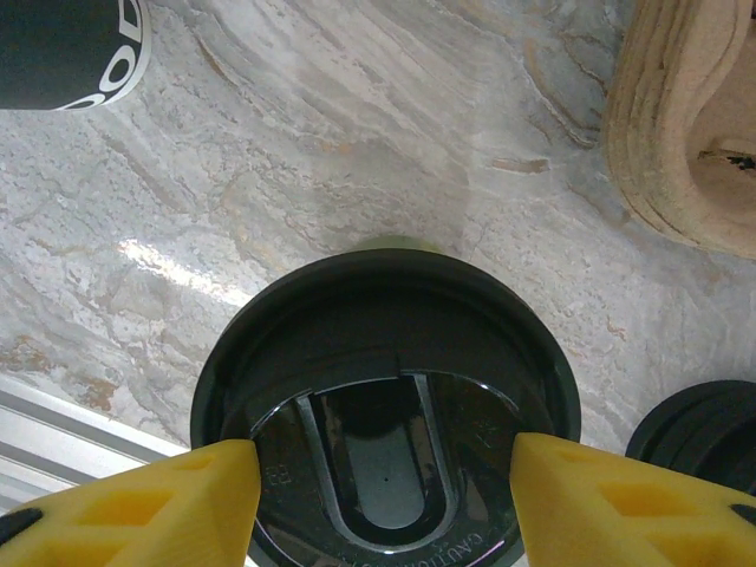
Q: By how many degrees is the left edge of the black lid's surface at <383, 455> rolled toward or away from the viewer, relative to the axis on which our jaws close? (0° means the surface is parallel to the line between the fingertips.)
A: Toward by 2°.
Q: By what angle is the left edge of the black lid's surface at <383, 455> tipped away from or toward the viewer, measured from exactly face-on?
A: Toward by 3°.
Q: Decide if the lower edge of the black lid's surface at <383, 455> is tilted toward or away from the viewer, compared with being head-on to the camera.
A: Away.
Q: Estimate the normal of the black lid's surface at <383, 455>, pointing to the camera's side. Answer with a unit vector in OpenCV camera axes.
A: x=0.03, y=0.29, z=-0.96
